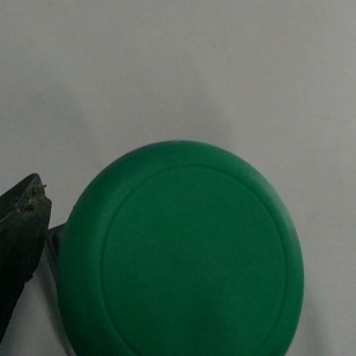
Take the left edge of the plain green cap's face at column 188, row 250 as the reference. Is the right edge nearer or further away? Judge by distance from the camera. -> Further away.
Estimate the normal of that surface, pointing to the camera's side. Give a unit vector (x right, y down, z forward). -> (0.22, -0.12, -0.97)
